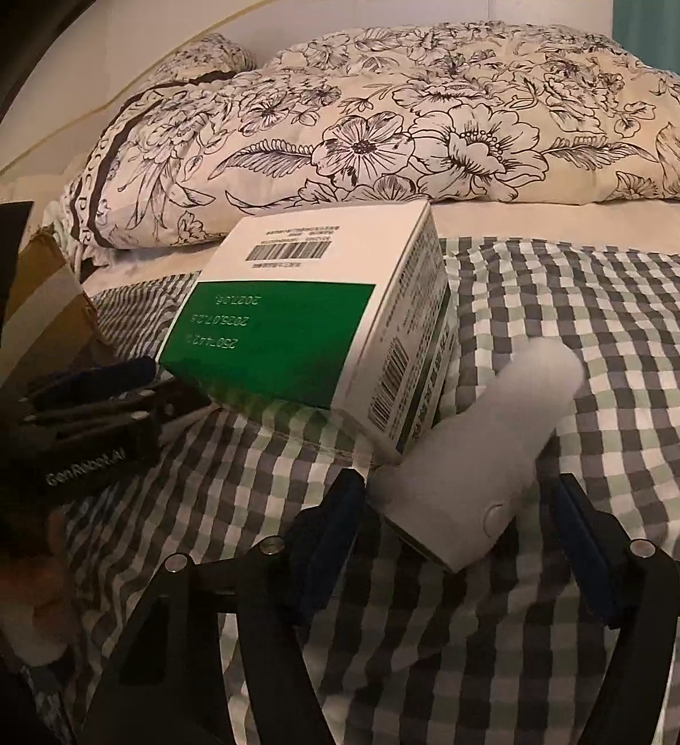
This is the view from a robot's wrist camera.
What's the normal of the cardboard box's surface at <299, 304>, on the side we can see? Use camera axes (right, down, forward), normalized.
[-0.40, -0.43, -0.81]
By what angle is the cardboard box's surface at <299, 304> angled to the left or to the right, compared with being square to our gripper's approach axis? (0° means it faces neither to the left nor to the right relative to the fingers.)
9° left
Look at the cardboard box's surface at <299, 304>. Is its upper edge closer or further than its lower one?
further
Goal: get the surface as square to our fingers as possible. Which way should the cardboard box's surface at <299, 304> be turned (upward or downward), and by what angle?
turn it 38° down
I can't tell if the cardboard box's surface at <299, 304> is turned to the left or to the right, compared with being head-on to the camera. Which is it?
left
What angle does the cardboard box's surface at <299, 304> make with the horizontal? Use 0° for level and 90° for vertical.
18°
